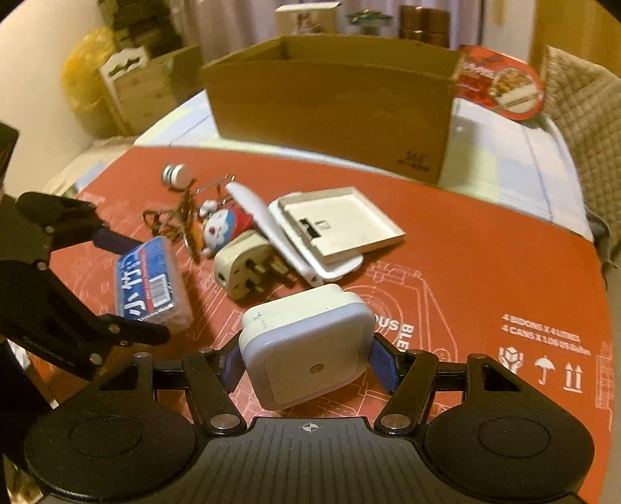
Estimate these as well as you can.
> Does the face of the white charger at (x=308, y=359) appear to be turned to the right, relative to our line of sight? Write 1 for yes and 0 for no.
1
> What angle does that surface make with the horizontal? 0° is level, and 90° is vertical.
72°.
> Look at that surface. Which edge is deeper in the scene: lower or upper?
Lower.
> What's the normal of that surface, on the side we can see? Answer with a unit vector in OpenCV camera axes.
x=0.36, y=0.46, z=-0.81
